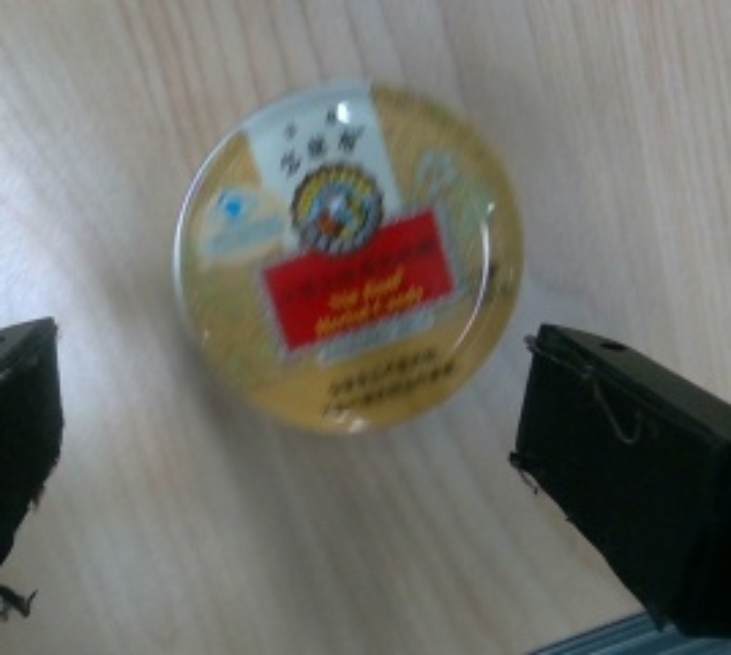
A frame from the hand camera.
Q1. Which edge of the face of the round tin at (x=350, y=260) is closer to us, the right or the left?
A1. left

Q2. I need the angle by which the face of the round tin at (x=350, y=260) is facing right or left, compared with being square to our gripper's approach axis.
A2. right by 4 degrees

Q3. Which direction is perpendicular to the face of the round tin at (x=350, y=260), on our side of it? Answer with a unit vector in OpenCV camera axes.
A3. (0.29, 0.21, -0.93)

